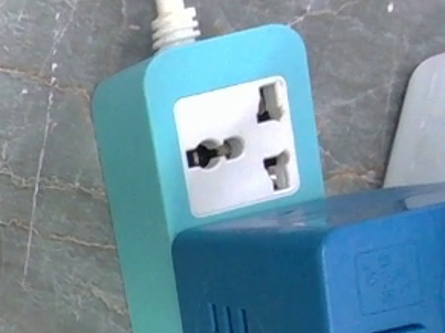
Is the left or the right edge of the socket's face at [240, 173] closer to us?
left
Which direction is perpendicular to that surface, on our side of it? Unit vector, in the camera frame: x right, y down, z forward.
(0.57, -0.09, -0.81)
